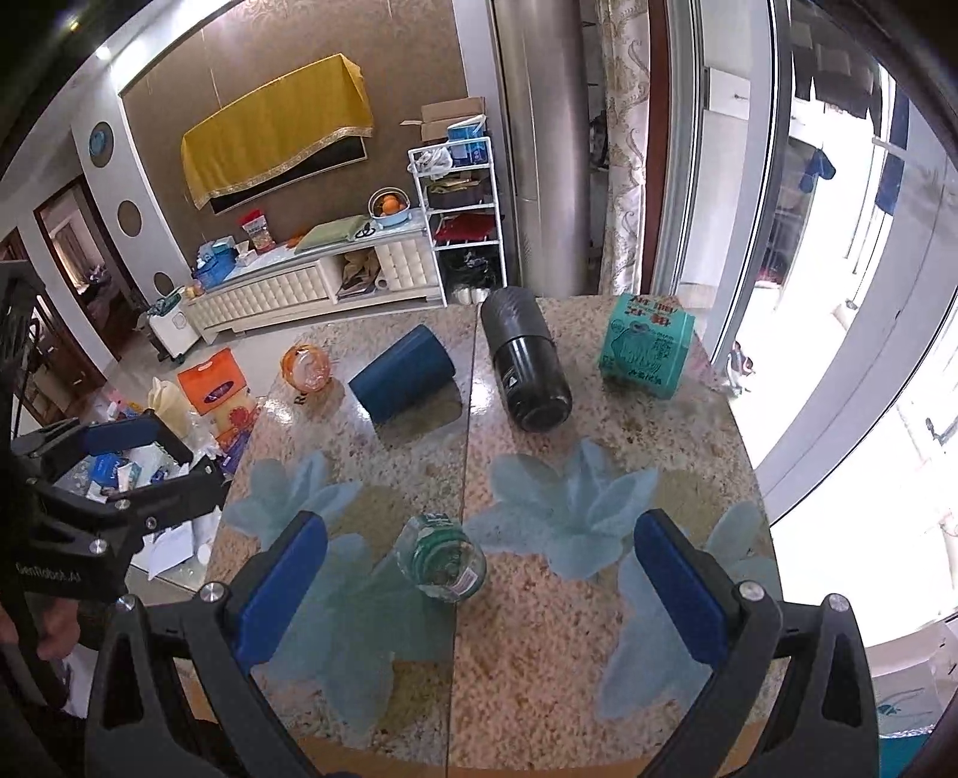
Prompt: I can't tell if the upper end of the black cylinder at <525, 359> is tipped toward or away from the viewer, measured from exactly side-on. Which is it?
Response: away

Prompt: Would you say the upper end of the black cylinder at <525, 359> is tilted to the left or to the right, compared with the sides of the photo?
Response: left

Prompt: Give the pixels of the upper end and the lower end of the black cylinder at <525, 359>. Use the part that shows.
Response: <501, 288> and <548, 430>

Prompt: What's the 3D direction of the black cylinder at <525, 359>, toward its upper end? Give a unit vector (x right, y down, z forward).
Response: x=-0.18, y=-0.81, z=0.56

